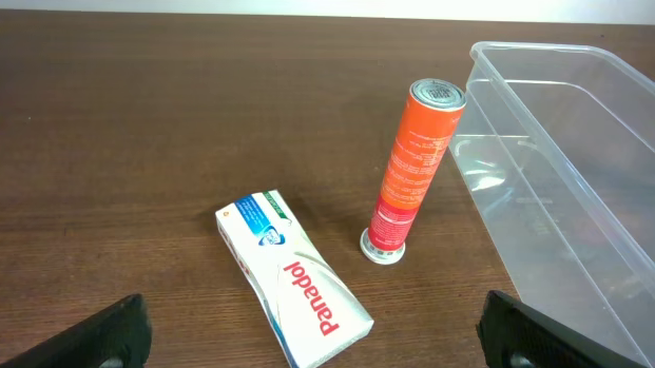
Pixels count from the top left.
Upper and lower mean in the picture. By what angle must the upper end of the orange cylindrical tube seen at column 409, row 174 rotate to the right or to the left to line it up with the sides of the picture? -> Turn it to the left by 20 degrees
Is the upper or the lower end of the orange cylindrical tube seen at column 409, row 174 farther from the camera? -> The lower end
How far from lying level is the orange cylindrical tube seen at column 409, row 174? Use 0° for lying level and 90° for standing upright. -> 89 degrees
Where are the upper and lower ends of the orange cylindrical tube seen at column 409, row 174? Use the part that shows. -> column 443, row 81 and column 376, row 262
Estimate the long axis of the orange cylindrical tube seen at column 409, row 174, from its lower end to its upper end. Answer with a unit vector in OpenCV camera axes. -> [0.08, -0.67, -0.74]
